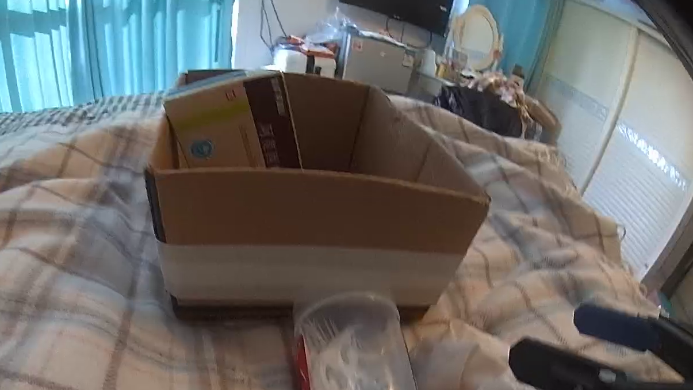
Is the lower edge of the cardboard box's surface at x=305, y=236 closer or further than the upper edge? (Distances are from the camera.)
further
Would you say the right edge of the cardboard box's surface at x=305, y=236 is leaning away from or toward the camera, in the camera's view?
away
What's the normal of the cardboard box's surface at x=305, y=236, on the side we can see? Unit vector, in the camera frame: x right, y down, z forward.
[0.24, 0.50, -0.83]
